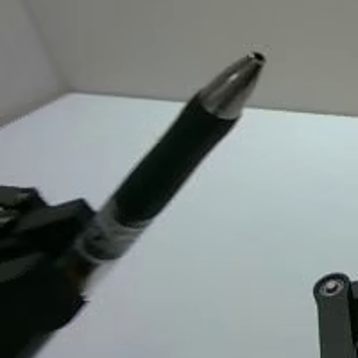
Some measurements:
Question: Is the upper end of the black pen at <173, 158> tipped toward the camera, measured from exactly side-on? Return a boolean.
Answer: True

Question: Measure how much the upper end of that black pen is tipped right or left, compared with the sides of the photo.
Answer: 39° right

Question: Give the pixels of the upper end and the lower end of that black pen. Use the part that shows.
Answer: <259, 52> and <72, 282>

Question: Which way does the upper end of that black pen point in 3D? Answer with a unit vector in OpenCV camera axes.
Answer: [0.43, -0.59, -0.68]

